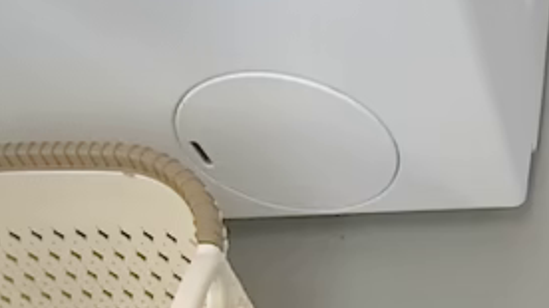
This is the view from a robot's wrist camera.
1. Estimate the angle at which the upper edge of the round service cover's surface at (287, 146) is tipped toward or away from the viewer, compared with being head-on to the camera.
55 degrees toward
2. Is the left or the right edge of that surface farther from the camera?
Left
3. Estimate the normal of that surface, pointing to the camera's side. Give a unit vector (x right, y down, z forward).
(-0.21, 0.81, -0.55)
